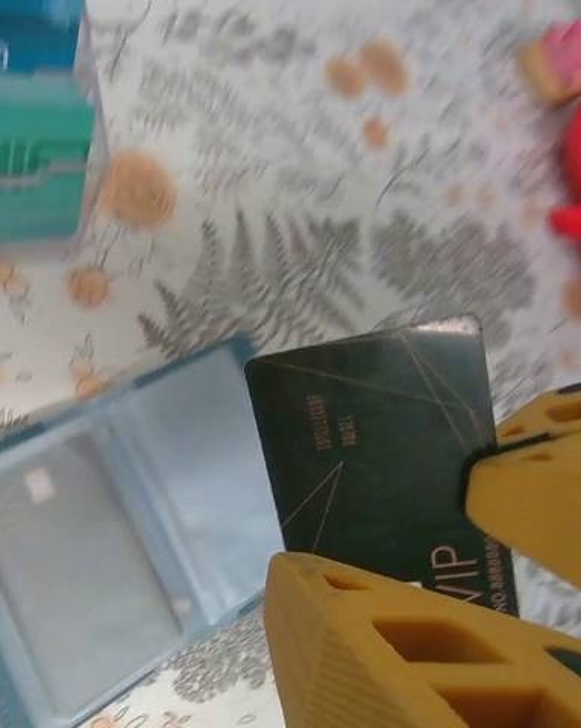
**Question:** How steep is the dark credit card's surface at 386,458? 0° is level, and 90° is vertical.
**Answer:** 41 deg

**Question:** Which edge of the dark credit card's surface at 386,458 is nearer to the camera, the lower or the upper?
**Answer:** the upper edge

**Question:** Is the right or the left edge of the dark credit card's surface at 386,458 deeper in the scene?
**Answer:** the right edge

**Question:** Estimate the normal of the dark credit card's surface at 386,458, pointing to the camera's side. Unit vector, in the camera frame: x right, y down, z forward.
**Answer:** (0.14, 0.19, -0.97)

